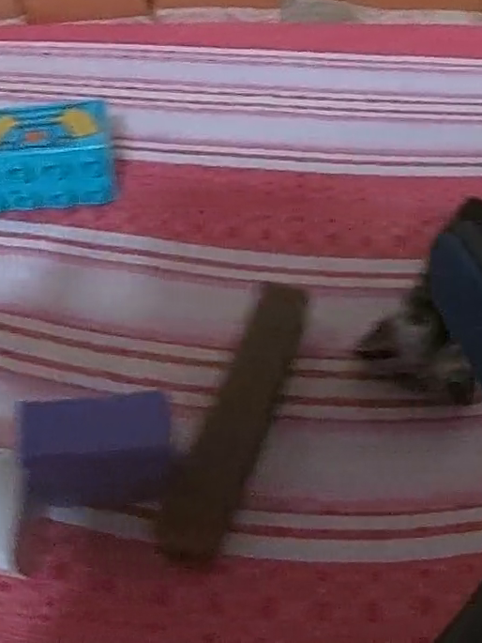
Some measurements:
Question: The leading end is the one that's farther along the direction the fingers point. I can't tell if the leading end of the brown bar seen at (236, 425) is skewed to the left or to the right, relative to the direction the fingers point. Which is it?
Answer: right

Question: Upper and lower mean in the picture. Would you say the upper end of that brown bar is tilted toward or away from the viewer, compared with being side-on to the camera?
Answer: away

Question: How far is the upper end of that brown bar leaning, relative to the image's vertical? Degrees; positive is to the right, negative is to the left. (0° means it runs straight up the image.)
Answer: 23

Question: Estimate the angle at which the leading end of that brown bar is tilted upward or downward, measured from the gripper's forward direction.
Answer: up by 15 deg

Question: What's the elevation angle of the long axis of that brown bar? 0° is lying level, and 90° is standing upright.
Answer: 0 deg

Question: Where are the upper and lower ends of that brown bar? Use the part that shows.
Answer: (291, 286) and (174, 558)

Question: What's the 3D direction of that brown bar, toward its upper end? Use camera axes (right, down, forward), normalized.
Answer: (0.32, -0.77, 0.55)

